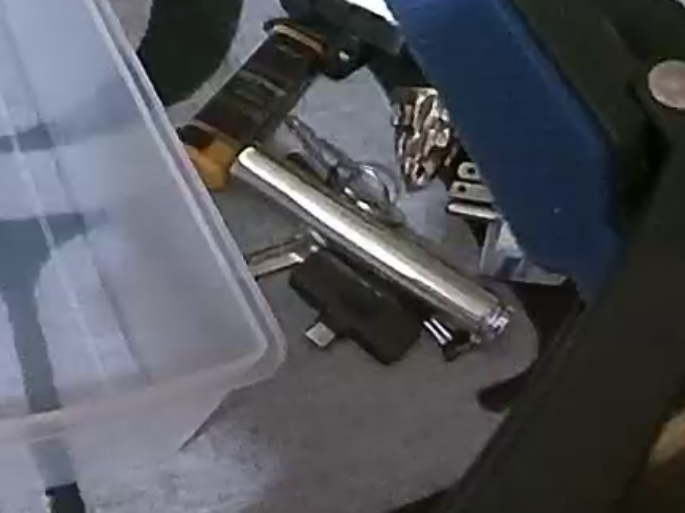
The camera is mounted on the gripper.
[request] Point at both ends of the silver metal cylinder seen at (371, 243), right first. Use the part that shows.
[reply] (508, 323) and (236, 156)
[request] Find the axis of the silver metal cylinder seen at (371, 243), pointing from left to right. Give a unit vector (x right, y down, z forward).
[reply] [0.82, 0.58, -0.04]
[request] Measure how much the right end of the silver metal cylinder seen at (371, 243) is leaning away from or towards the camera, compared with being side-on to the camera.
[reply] Towards the camera by 1°
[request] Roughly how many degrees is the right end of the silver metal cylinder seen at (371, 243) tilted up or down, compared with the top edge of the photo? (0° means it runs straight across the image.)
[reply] Down by 32°
